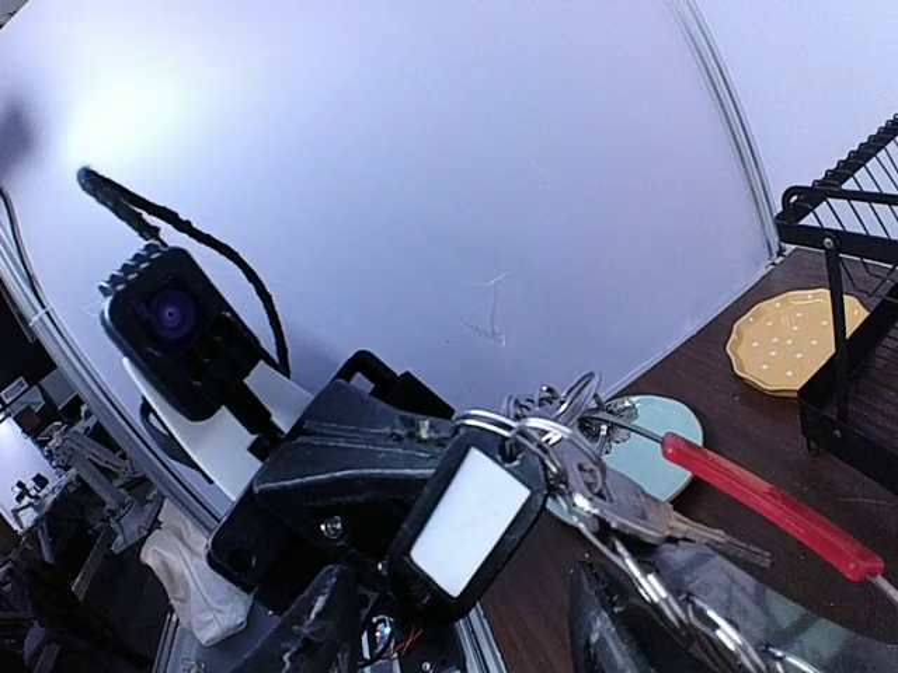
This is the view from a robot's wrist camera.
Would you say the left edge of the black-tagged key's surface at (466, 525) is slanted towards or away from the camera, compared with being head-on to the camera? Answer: away from the camera
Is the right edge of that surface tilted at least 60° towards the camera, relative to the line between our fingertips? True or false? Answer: false
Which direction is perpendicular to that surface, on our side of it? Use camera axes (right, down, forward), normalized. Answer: [-0.62, -0.25, -0.74]
